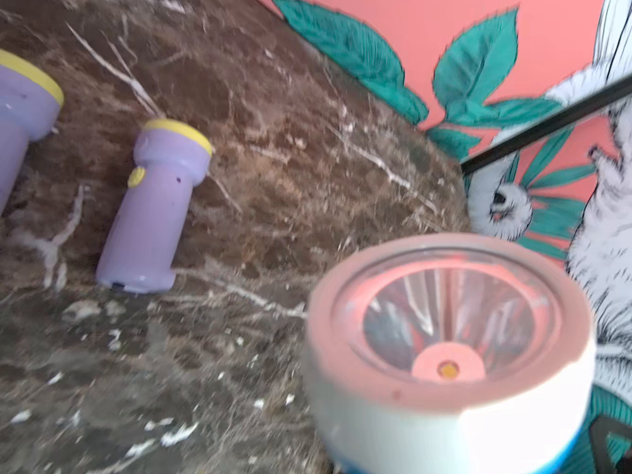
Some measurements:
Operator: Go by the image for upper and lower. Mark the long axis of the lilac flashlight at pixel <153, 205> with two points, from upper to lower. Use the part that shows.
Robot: <179, 121> and <127, 292>
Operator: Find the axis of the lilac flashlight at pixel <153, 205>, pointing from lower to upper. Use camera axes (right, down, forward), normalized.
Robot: [0.11, -0.93, 0.36]
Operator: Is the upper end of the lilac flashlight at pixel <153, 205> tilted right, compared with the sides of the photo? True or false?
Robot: true
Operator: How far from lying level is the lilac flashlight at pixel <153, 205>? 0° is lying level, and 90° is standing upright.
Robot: 5 deg
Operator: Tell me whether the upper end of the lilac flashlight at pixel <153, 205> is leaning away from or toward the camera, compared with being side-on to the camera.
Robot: away
